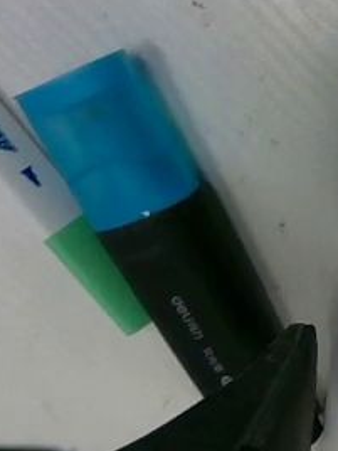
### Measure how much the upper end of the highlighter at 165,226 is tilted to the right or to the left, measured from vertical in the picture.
31° left

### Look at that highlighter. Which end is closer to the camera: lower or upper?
Upper

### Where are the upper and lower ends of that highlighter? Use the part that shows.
72,70 and 251,368

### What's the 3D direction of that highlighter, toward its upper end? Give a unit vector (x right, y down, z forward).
(-0.48, -0.85, -0.22)

